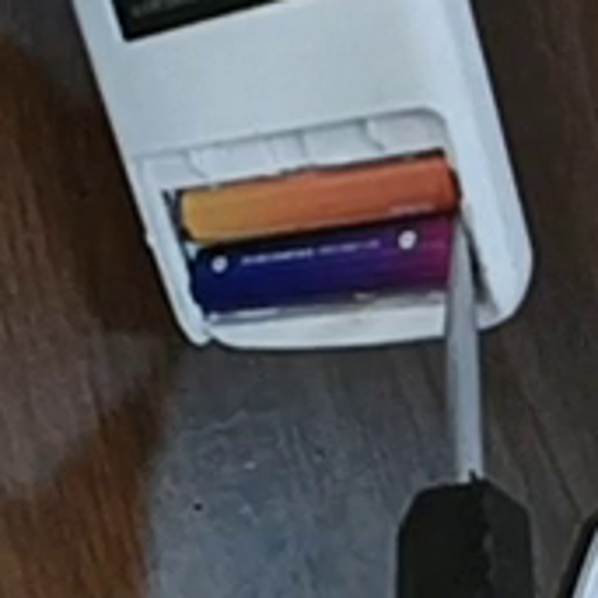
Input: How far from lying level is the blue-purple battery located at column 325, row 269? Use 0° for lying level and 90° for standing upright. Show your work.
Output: Ends: left column 193, row 289; right column 457, row 248
Axis, right to left (right, down, forward): [-0.83, 0.12, 0.55]
Up: [0.24, -0.14, -0.96]
Result: 48 degrees.
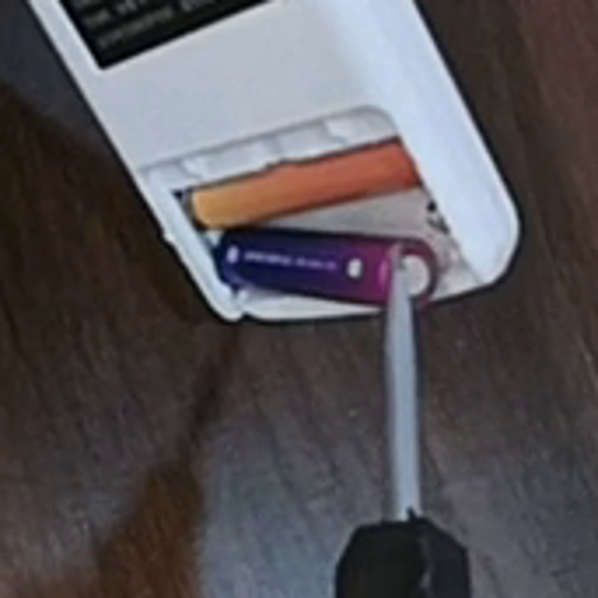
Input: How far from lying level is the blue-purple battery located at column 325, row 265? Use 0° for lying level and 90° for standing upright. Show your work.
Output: Ends: left column 214, row 258; right column 436, row 270
Axis, right to left (right, down, forward): [-0.77, -0.06, 0.63]
Up: [0.18, -0.20, -0.96]
Result: 47 degrees.
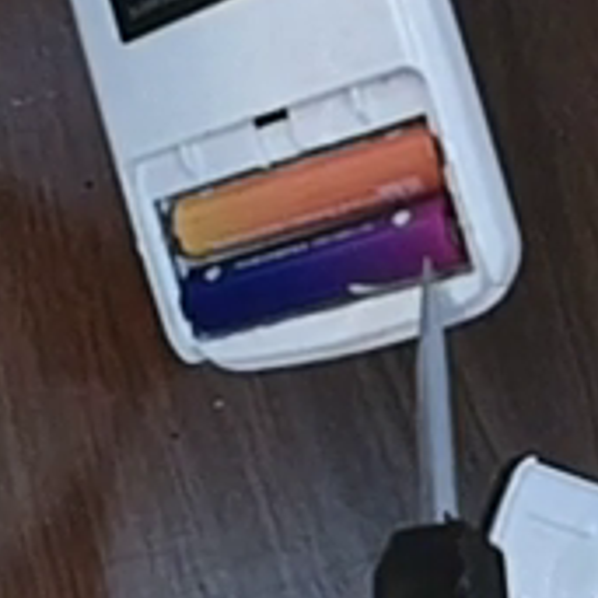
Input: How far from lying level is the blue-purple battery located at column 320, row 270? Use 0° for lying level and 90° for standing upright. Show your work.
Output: Ends: right column 457, row 228; left column 184, row 312
Axis, left to right (right, down, forward): [0.85, -0.25, -0.46]
Up: [0.22, -0.23, -0.95]
Result: 43 degrees.
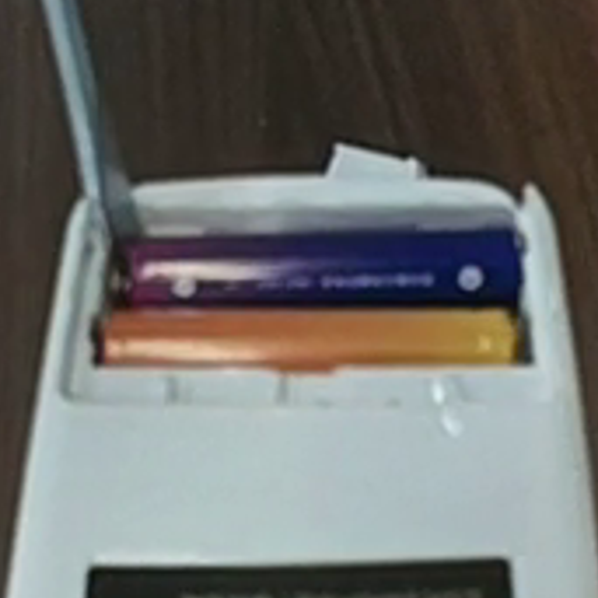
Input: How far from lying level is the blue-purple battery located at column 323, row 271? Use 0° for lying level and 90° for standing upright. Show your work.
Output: Ends: right column 519, row 266; left column 126, row 276
Axis, left to right (right, down, forward): [1.00, -0.03, -0.03]
Up: [-0.67, -0.24, -0.71]
Result: 40 degrees.
